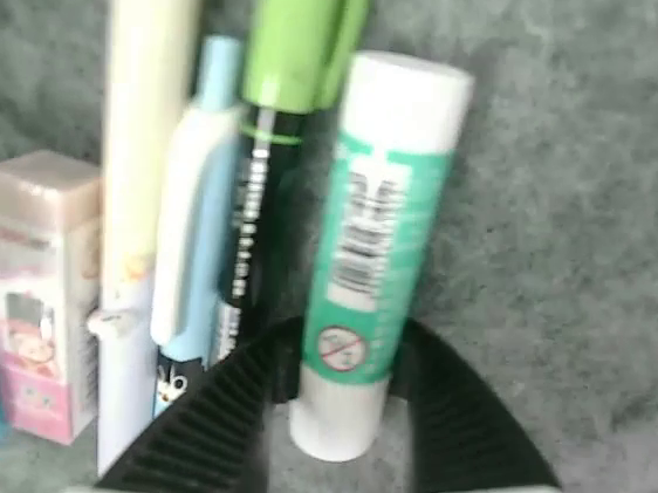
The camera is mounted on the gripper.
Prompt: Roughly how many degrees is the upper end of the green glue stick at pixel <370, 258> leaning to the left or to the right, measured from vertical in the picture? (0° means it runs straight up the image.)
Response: to the right by 14 degrees

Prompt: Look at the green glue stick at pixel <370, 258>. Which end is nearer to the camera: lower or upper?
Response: the upper end

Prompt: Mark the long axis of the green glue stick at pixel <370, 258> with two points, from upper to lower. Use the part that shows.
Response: <421, 59> and <319, 459>

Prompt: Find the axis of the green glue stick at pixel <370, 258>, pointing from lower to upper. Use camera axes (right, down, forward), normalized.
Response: x=0.19, y=-0.89, z=-0.41

